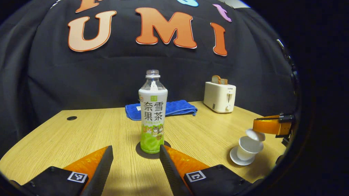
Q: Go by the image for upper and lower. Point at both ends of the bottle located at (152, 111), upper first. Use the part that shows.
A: (152, 69) and (150, 153)
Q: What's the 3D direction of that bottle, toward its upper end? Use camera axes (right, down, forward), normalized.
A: x=0.04, y=-0.99, z=-0.16
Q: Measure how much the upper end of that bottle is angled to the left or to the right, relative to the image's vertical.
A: 1 deg right
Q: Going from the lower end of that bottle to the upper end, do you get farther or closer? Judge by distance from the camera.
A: Closer
